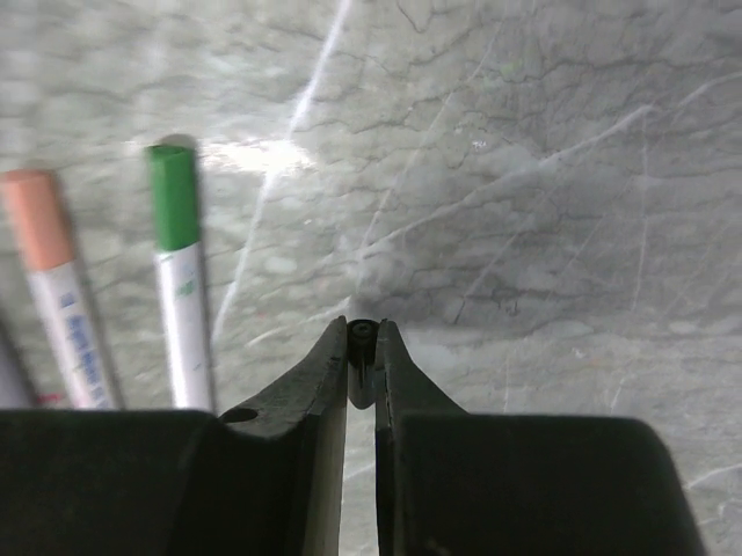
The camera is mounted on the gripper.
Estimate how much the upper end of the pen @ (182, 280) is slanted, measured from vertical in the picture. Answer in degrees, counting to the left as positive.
5
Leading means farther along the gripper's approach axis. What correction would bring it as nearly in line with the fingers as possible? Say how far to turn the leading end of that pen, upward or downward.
Turn it 71° downward.
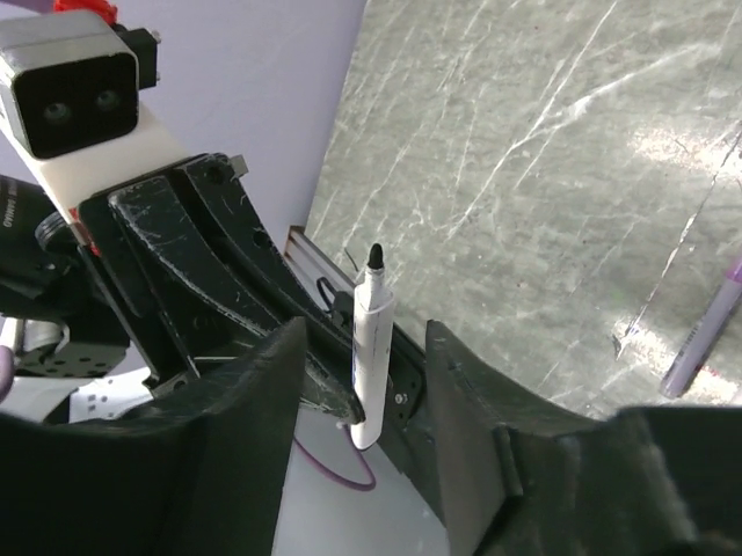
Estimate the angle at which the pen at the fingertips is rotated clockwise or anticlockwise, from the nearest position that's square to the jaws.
2° clockwise.
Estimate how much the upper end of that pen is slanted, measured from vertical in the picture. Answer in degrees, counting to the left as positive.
-1
